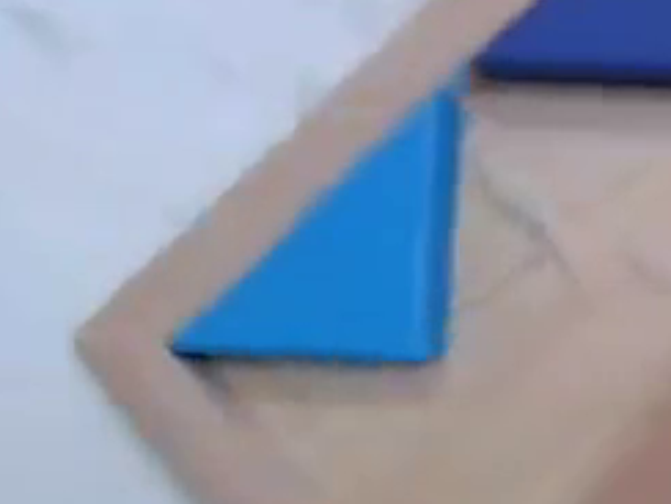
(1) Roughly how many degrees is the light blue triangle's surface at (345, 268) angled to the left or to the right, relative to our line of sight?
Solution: 26 degrees left
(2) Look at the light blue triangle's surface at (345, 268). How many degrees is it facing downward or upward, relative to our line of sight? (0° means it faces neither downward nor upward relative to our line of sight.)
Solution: 10 degrees up
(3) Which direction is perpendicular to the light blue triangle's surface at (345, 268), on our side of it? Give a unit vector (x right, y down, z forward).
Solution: x=-0.44, y=-0.17, z=-0.88
